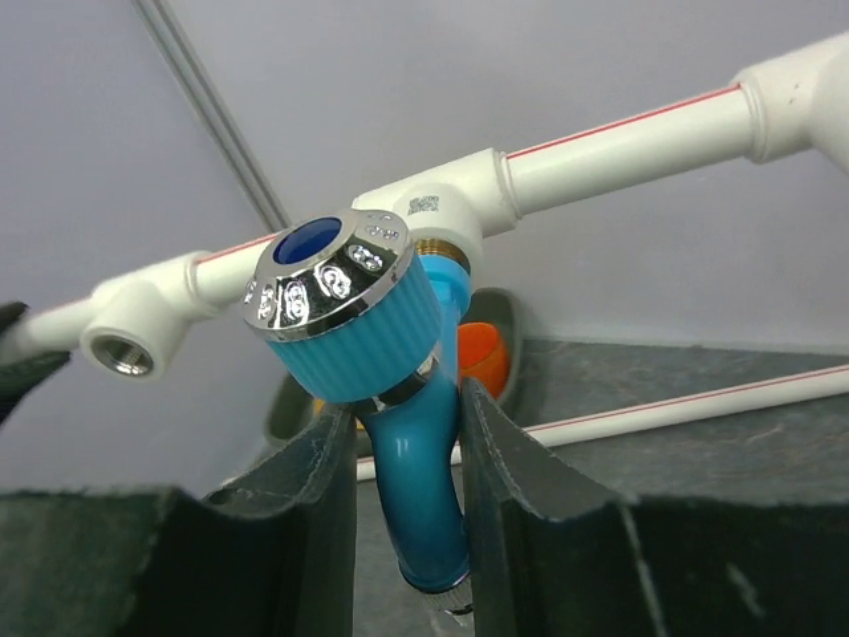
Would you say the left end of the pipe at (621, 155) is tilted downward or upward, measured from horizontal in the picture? Downward.
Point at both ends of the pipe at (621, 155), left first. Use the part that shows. (511, 189) and (751, 116)
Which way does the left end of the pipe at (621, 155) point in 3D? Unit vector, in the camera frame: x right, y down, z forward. (-0.93, 0.23, 0.27)
